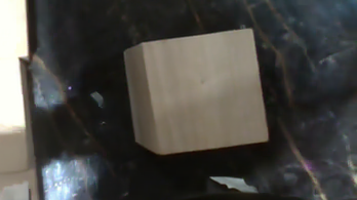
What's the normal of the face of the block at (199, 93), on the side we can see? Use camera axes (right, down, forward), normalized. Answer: [0.27, 0.00, -0.96]
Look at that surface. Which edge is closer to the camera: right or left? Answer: the left edge
